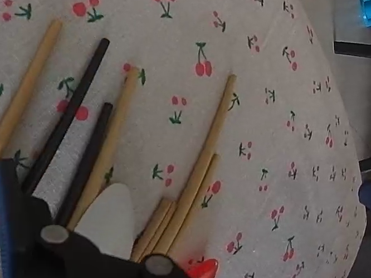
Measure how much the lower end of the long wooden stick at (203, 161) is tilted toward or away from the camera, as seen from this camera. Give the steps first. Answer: Ends: lower (162, 245); upper (232, 74)
Axis, upper to lower (right, down, forward): [-0.37, 0.86, -0.35]
Result: toward by 19°
